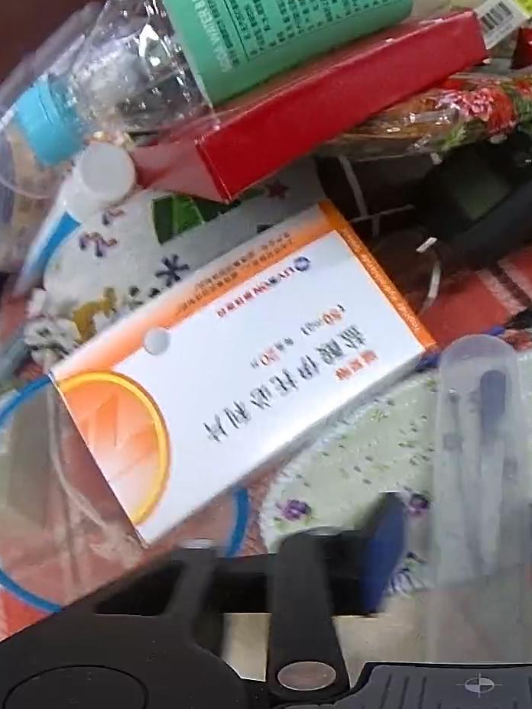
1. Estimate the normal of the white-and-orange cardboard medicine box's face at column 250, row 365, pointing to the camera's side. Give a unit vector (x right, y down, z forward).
[0.01, -0.31, -0.95]
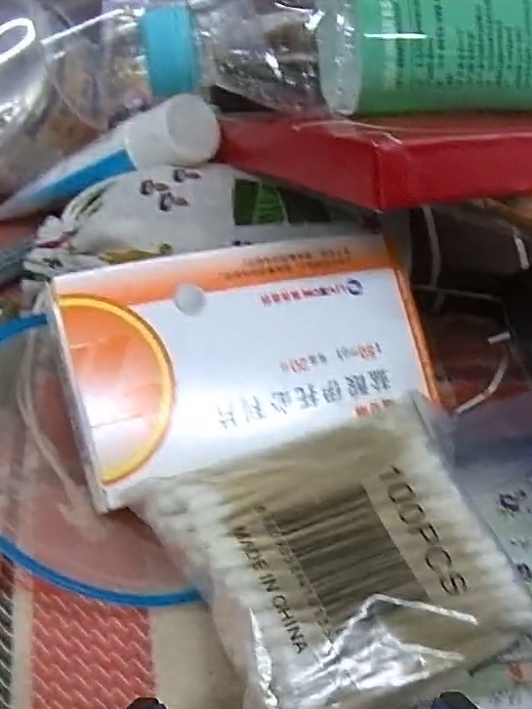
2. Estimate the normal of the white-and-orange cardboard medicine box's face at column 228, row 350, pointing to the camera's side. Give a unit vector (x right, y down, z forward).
[0.37, -0.27, -0.89]
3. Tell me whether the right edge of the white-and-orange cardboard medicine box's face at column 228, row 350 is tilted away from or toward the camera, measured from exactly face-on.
Away.
